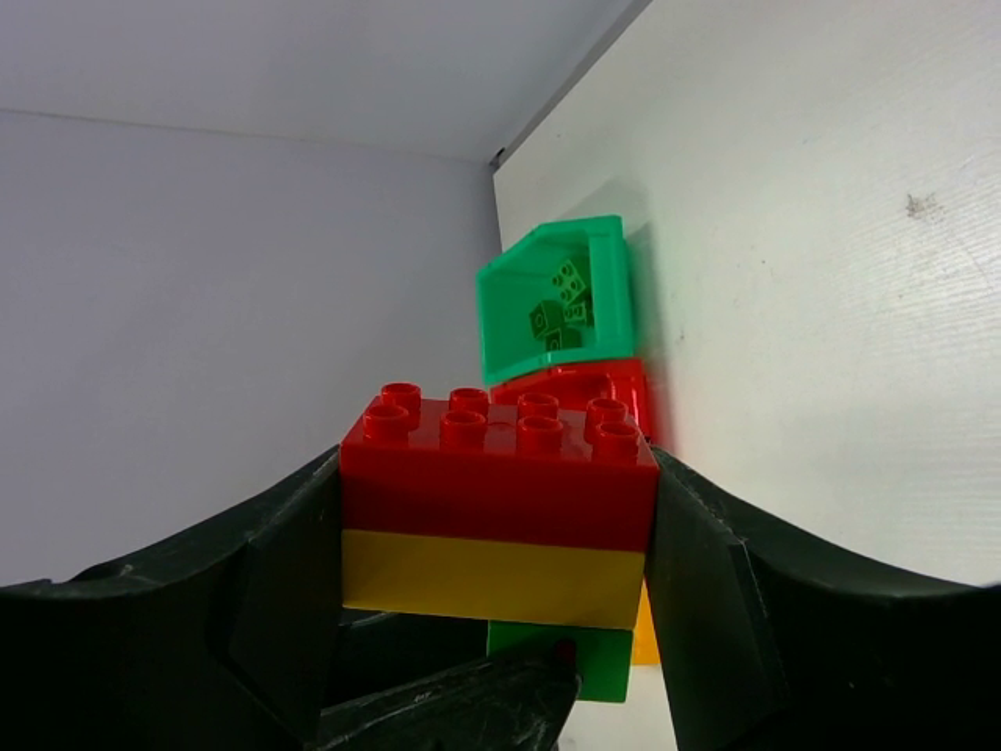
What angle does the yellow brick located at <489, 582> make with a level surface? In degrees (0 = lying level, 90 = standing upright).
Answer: 59°.
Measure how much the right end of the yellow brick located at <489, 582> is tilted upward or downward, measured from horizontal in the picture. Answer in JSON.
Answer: {"direction": "down", "degrees": 5}
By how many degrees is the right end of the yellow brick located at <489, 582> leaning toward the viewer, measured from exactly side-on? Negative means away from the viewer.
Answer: 4
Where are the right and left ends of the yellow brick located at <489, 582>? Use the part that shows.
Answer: <643, 595> and <337, 568>
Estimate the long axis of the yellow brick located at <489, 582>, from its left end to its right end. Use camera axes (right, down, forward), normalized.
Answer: [1.00, 0.06, -0.07]
